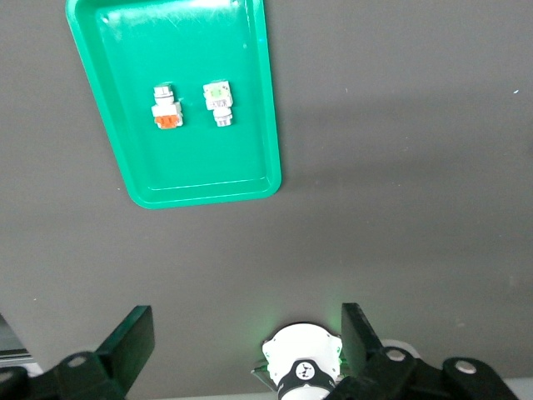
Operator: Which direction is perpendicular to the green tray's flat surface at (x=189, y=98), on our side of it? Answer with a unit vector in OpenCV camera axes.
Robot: [-0.01, 0.45, -0.89]
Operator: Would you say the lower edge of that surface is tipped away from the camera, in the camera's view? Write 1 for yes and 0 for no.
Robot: 1
